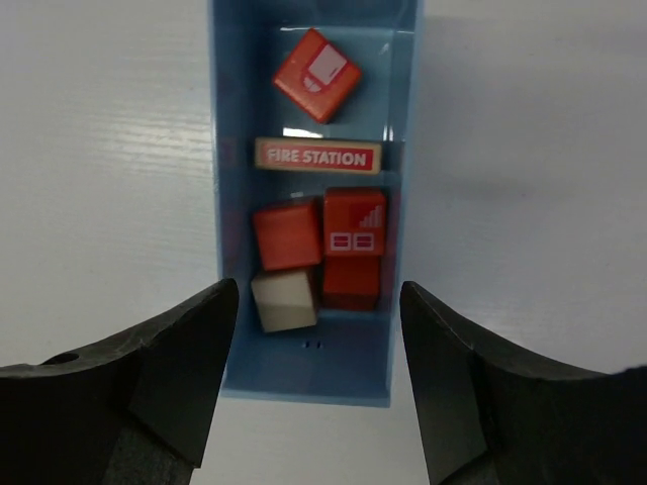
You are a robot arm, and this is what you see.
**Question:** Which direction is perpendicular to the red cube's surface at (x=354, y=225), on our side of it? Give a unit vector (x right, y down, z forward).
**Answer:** [-0.04, 0.25, -0.97]

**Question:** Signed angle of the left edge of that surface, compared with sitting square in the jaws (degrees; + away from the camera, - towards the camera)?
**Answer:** 1

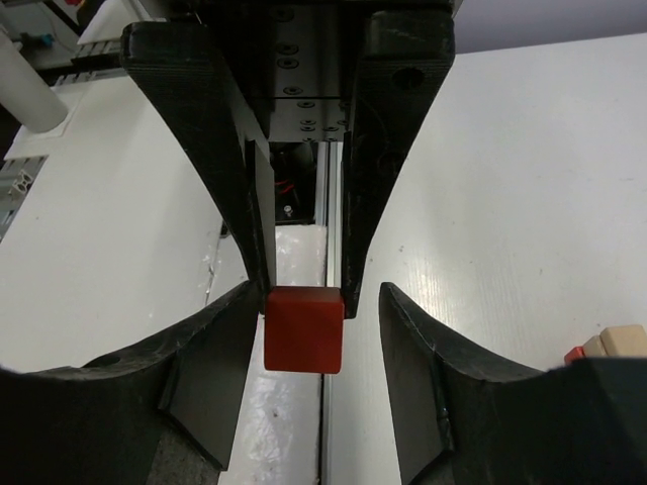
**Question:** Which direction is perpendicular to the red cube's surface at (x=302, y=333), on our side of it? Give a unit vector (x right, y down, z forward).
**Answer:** [-0.01, 0.07, -1.00]

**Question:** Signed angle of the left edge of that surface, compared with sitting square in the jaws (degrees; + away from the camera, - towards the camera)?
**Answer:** -1

